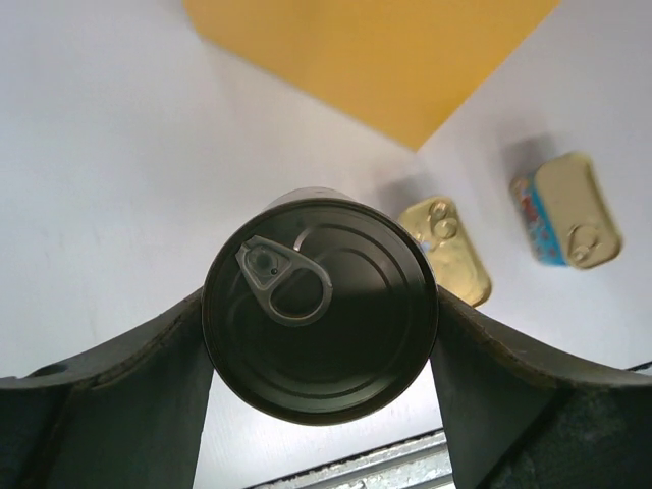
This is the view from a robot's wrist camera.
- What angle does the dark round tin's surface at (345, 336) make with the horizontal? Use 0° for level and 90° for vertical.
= 9 degrees
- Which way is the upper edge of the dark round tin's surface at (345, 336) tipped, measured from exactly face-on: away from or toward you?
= Toward
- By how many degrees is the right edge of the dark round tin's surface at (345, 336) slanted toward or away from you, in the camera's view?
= 4 degrees away
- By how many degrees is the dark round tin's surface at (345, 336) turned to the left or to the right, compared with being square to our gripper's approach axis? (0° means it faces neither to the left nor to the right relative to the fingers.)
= 2 degrees right
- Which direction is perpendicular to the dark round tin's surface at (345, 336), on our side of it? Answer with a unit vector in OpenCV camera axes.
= (0.02, 0.11, -0.99)
